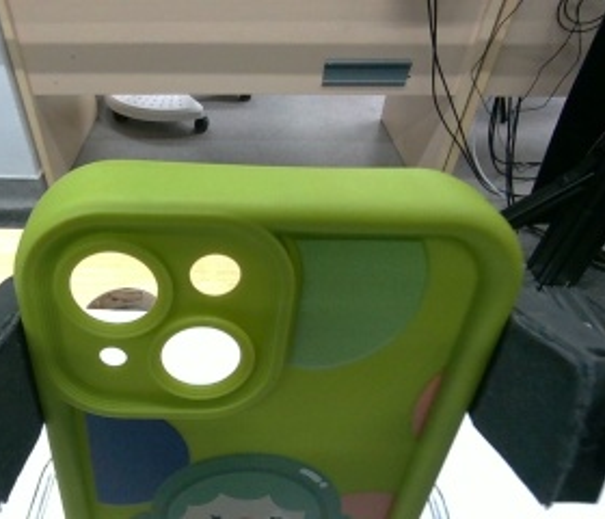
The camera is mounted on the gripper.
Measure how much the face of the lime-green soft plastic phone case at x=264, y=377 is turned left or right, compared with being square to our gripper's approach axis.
1° left

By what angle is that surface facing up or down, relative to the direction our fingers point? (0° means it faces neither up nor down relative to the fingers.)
13° down

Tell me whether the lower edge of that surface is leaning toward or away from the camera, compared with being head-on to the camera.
away from the camera

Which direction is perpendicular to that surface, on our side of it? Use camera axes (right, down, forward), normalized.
[0.16, 0.51, -0.84]

